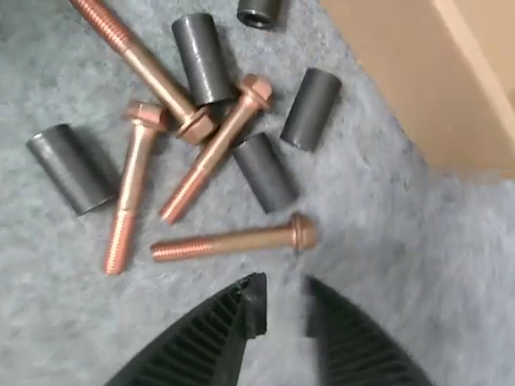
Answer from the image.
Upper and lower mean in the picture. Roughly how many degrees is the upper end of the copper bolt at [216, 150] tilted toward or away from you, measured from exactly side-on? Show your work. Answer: Ends: upper [266, 79]; lower [165, 220]
Axis, lower to upper (right, down, forward): x=0.59, y=-0.80, z=-0.11
Result: toward by 5°
